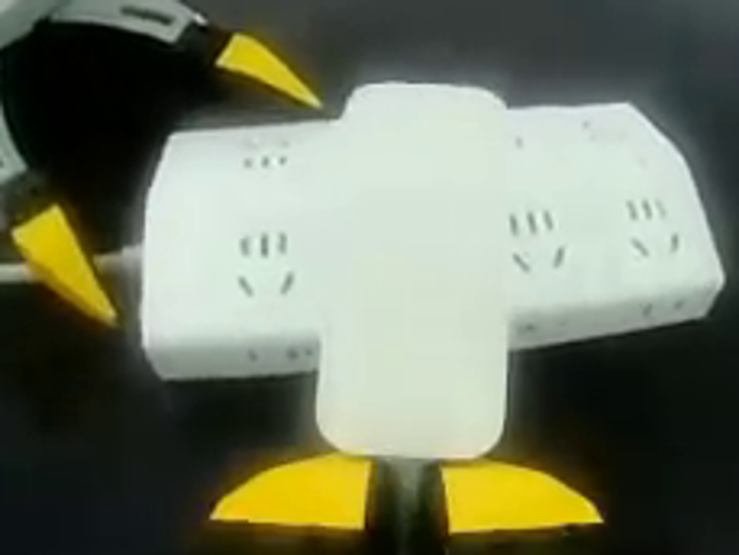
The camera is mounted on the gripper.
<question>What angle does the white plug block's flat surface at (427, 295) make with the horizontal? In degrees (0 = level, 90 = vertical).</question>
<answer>26°.</answer>
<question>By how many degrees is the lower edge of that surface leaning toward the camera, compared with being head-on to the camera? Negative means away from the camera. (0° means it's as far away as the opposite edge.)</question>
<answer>11</answer>
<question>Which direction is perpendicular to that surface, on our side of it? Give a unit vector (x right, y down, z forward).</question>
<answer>(-0.21, -0.21, -0.95)</answer>
